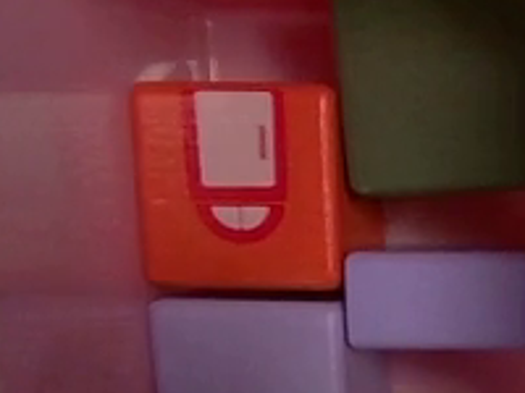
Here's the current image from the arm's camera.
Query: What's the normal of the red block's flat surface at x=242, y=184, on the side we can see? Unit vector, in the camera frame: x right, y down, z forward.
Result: x=-0.26, y=0.02, z=-0.97
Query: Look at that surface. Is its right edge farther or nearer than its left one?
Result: nearer
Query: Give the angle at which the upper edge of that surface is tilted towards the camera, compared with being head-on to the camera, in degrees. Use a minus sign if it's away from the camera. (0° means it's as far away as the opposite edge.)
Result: 0
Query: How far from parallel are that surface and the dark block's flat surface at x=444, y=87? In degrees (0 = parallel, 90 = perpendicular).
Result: 5°
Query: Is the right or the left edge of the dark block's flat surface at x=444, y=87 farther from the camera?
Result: left
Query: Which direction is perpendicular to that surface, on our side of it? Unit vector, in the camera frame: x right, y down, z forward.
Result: x=-0.32, y=0.06, z=-0.95
